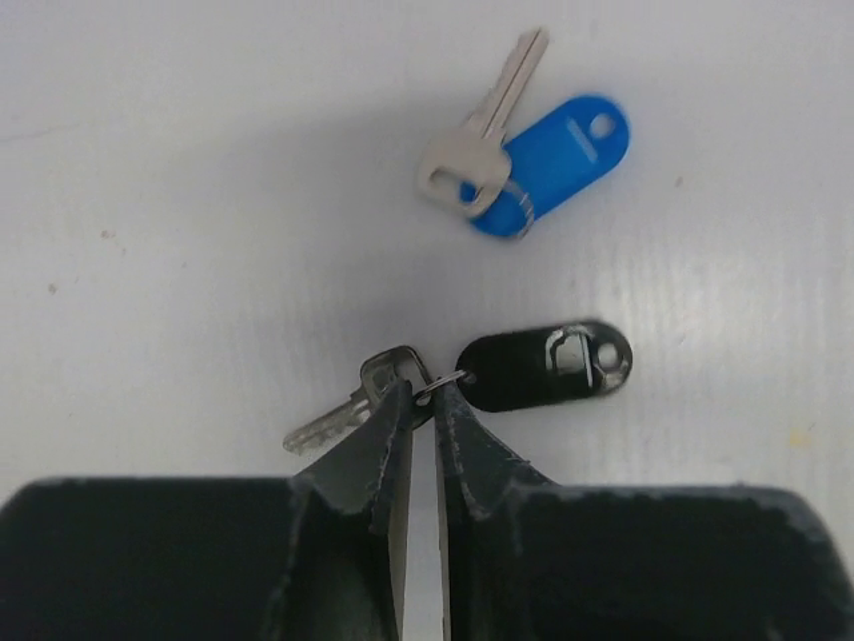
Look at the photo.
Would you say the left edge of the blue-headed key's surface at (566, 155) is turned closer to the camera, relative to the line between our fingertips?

No

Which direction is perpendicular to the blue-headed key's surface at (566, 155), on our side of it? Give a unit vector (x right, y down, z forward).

(-0.18, 0.05, -0.98)

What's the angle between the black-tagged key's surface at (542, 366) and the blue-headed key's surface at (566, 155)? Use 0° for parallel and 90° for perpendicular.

3°

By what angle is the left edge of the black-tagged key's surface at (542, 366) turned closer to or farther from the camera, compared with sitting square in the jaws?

Farther by 6°

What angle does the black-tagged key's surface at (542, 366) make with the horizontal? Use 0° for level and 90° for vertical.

5°

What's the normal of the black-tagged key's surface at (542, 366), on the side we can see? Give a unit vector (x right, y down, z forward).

(-0.12, 0.04, -0.99)

